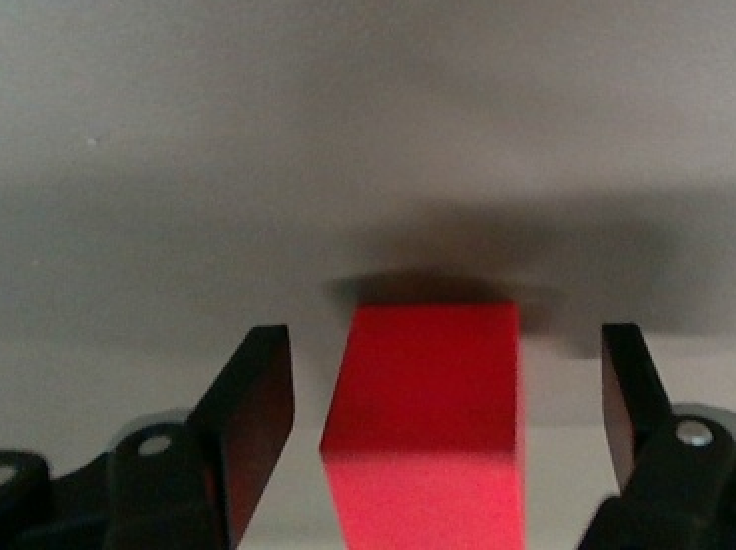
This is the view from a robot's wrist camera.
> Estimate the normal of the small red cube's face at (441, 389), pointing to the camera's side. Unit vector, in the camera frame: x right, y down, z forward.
[-0.15, -0.70, -0.69]
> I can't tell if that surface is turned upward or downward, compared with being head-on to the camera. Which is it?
Upward.
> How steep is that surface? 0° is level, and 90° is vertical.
88°.
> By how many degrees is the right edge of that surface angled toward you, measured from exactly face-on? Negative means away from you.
7
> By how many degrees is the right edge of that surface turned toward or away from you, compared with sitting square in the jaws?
3° toward me.
